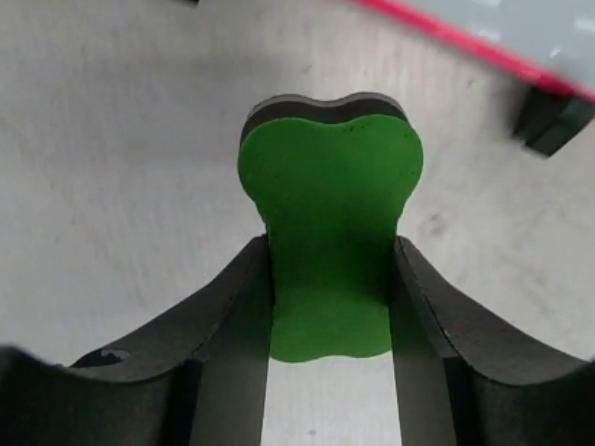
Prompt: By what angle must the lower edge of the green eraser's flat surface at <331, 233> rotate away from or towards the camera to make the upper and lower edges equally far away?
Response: turn it towards the camera by 30°

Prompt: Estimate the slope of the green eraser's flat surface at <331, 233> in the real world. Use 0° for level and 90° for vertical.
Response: 12°

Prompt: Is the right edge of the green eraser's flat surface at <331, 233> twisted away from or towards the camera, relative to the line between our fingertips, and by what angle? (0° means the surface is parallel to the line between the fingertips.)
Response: away from the camera by 5°

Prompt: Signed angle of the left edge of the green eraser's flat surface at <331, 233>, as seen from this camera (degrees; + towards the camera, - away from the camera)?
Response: 5

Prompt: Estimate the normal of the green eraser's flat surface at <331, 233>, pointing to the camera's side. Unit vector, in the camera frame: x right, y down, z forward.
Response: x=0.02, y=0.49, z=-0.87

